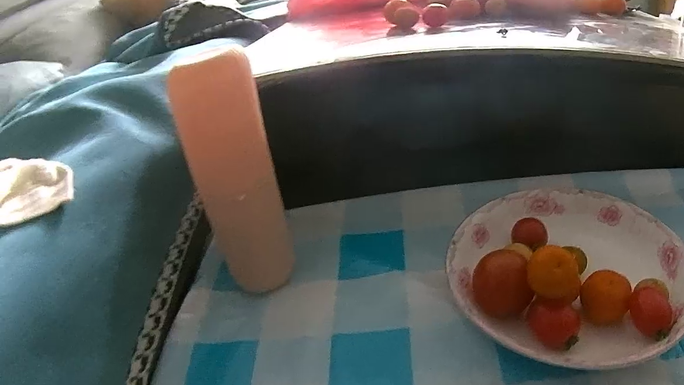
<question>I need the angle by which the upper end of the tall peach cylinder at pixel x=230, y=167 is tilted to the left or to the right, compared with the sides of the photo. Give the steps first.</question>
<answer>Ends: upper x=199, y=42; lower x=274, y=290
Result: 17 degrees left.</answer>
